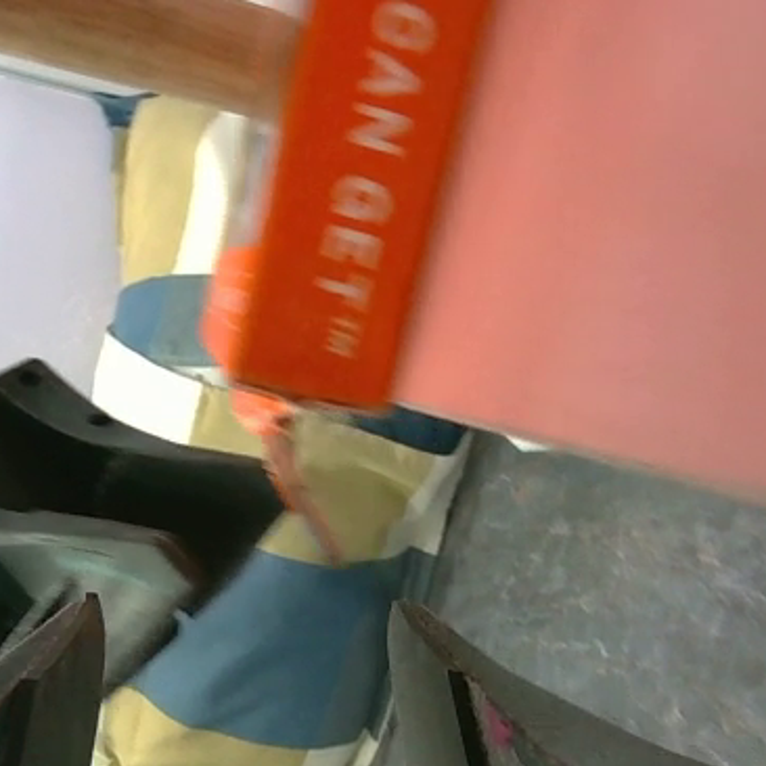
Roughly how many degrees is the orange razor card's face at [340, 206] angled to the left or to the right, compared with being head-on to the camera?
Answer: 3° to the right
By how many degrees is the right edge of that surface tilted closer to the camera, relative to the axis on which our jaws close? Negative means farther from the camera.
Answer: 3
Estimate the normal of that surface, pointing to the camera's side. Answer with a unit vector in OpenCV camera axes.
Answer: (0.10, 0.04, -0.99)
